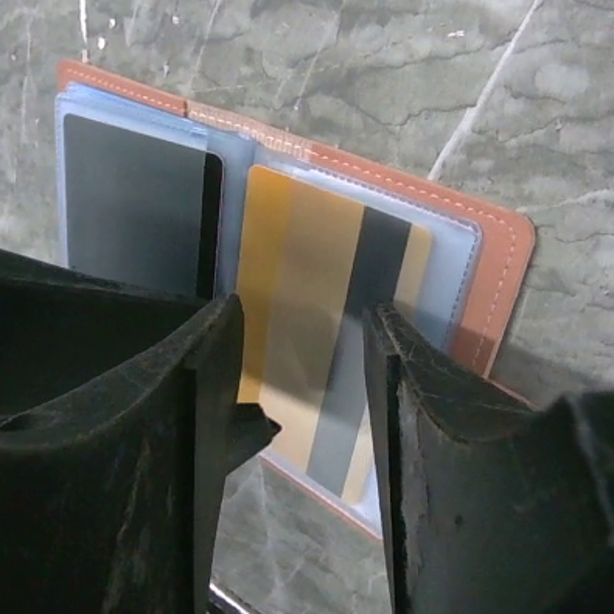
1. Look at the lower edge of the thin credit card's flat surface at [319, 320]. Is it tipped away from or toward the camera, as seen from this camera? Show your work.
Normal (right, down, forward): (-0.55, 0.35, -0.76)
Result: Away from the camera.
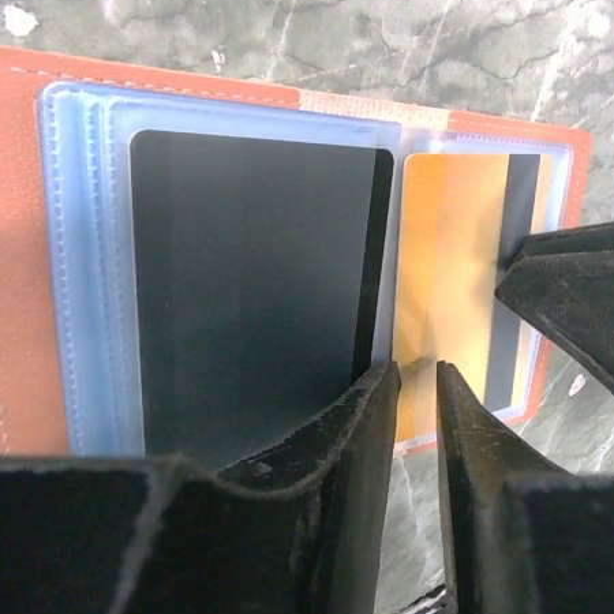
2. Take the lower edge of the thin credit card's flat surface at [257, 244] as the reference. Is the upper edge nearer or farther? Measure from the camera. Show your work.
Normal (right, down, forward): (0.41, 0.28, -0.87)
Result: Nearer.
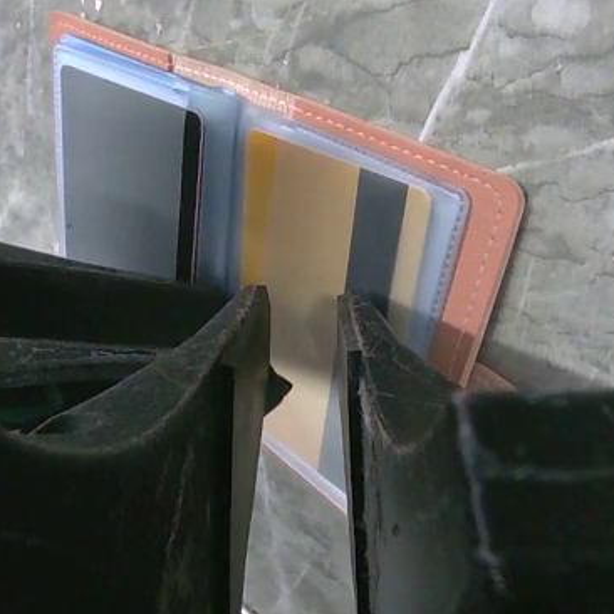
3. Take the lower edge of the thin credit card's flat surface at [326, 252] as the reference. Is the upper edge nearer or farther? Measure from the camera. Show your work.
Normal (right, down, forward): (-0.64, 0.32, -0.70)
Result: Nearer.
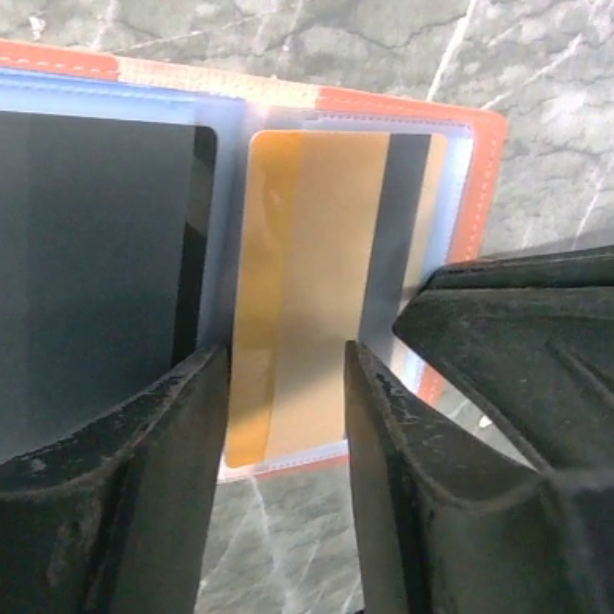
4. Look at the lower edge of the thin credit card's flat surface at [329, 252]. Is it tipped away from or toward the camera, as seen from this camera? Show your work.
Normal (right, down, forward): (0.42, 0.38, -0.83)
Result: Away from the camera.
